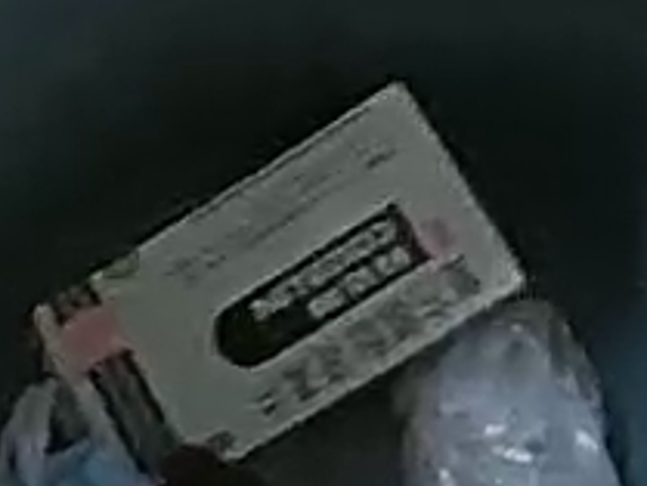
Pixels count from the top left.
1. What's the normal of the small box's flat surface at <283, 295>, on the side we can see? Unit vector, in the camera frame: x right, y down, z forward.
(-0.15, -0.12, -0.98)
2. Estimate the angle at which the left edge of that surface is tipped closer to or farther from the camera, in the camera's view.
farther by 10 deg
